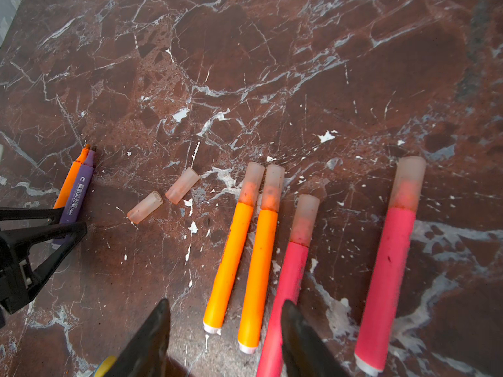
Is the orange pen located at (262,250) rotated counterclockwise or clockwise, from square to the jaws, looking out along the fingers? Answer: CW
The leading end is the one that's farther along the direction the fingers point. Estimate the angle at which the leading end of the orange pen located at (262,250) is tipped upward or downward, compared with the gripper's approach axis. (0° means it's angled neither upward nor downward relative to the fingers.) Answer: up by 51 degrees
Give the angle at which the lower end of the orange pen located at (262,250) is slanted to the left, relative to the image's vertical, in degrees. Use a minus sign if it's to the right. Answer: 9
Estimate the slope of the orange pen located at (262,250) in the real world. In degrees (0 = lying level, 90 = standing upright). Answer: 0 degrees
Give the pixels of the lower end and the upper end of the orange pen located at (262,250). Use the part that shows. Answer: (246,353) and (276,164)
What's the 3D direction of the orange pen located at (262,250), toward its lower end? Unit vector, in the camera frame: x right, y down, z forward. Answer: [-0.18, 0.96, -0.22]
